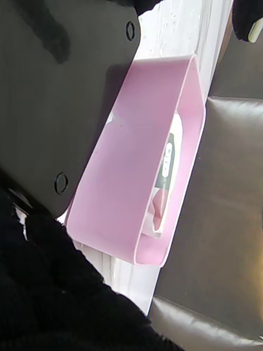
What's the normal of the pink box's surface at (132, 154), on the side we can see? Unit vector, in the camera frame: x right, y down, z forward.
x=-0.36, y=-0.28, z=-0.89
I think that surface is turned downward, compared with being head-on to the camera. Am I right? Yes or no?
no
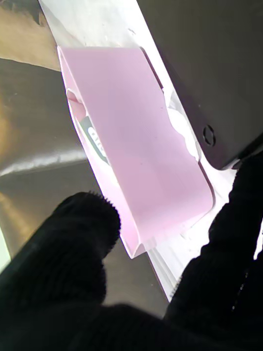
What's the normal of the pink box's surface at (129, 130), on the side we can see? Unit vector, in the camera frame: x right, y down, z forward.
x=0.13, y=-0.42, z=-0.90
